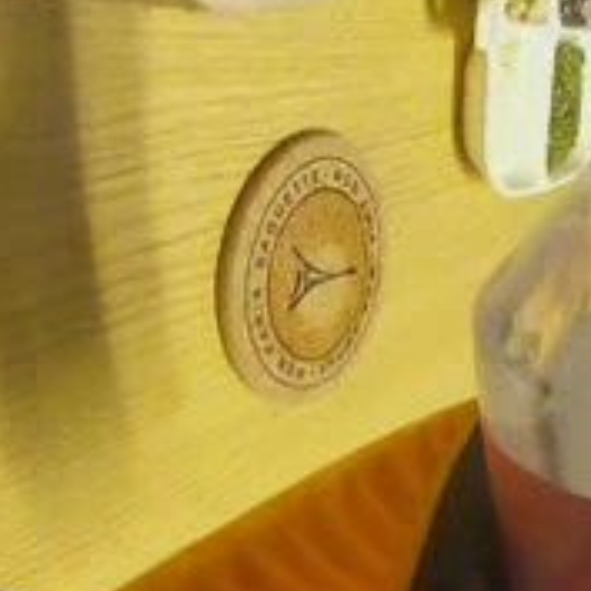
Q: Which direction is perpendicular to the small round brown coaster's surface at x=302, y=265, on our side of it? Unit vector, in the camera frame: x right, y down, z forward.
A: x=0.81, y=0.09, z=-0.58
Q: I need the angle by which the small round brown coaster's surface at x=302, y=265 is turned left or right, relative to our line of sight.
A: Right by 55 deg
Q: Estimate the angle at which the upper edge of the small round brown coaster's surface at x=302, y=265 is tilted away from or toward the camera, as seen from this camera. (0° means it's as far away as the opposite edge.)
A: Toward by 8 deg
